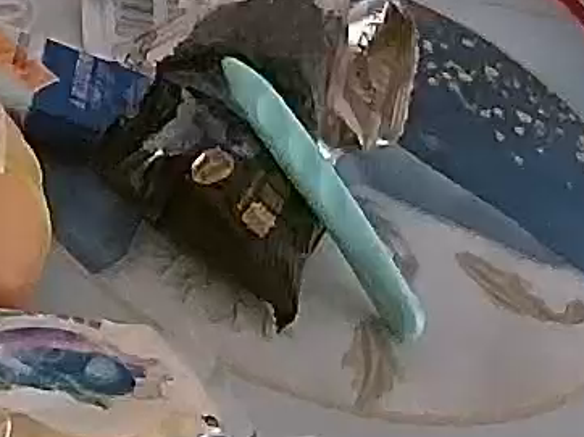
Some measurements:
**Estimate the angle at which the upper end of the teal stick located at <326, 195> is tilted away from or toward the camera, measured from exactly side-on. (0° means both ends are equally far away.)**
Toward by 1°

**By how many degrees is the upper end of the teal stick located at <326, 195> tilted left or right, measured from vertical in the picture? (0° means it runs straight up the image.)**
Left by 34°

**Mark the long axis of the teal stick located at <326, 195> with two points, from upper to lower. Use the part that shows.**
<230, 55> and <419, 337>

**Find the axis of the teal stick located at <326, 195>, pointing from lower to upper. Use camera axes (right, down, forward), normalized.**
[-0.56, -0.82, -0.02]

